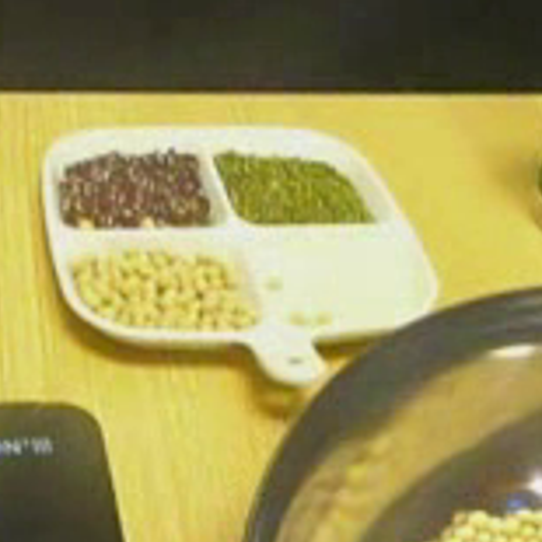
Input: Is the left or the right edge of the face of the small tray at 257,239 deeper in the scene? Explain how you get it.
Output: Normal (right, down, forward): [0.17, -0.77, -0.61]
Result: Right.
